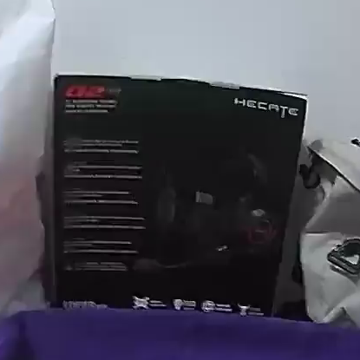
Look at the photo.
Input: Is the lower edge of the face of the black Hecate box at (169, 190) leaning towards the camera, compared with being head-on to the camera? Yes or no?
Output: No.
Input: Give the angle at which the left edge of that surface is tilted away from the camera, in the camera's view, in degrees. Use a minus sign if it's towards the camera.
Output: -6
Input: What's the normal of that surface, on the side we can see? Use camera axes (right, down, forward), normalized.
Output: [0.13, 0.15, -0.98]
